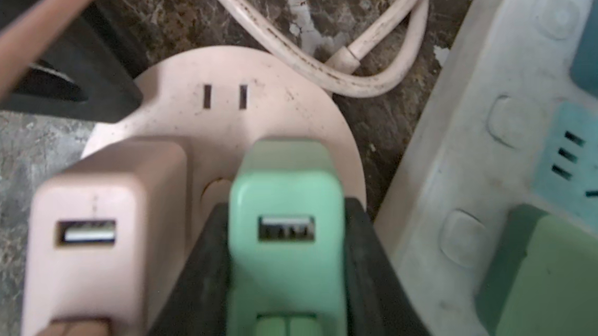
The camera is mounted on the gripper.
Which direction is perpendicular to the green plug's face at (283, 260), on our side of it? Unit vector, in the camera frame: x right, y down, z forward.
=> x=0.06, y=0.16, z=-0.99
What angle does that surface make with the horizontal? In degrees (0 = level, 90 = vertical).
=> 6°
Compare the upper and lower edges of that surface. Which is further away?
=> lower
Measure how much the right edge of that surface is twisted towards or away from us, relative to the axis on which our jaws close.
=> away by 1°
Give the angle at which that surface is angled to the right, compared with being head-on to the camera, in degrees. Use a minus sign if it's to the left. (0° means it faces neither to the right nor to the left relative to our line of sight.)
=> 1
